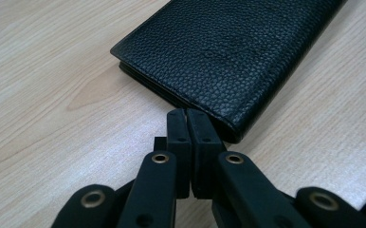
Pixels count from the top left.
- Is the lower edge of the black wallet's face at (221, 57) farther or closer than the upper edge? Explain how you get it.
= Normal (right, down, forward): [-0.08, -0.45, -0.89]
Result: Closer.
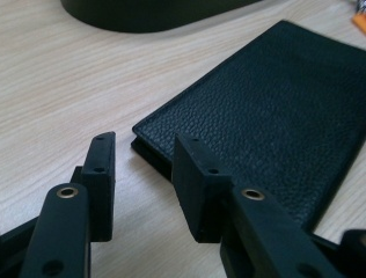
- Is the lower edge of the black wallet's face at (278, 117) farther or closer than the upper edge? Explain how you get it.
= Normal (right, down, forward): [0.23, -0.61, -0.76]
Result: Closer.
